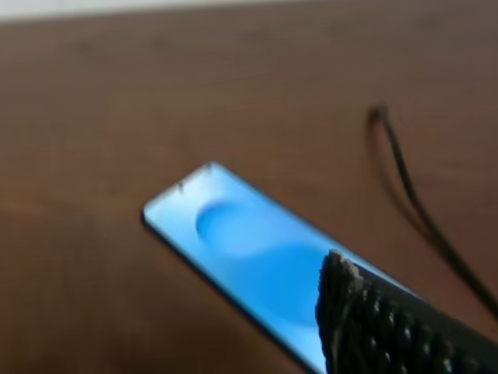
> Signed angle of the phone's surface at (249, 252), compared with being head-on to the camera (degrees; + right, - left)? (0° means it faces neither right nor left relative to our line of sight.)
7
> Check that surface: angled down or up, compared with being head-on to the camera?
up
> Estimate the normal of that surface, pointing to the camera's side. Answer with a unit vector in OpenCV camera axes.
x=0.09, y=-0.70, z=-0.70
